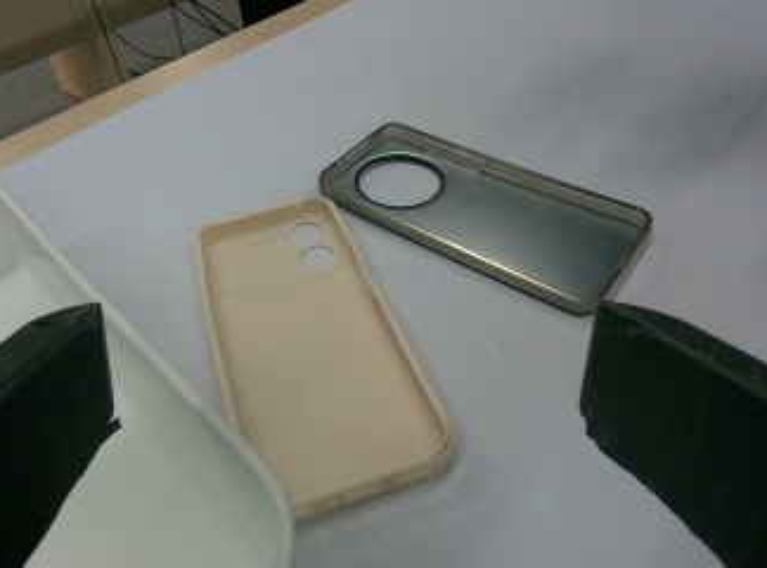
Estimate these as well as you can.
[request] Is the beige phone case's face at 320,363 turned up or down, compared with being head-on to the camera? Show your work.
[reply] Normal (right, down, forward): (0.01, -0.69, -0.72)
Result: Up.
